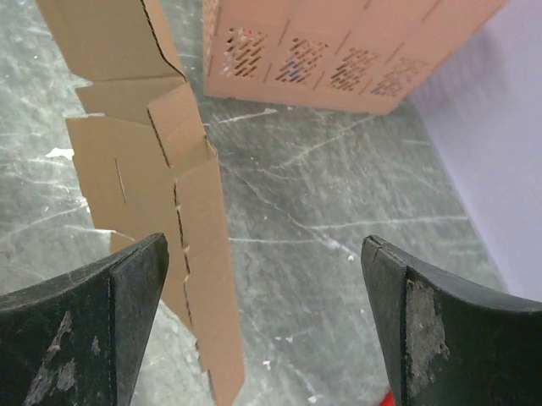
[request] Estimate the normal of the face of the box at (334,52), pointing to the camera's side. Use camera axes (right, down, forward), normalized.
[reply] (0.06, 0.95, -0.29)
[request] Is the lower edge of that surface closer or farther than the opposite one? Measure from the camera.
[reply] farther
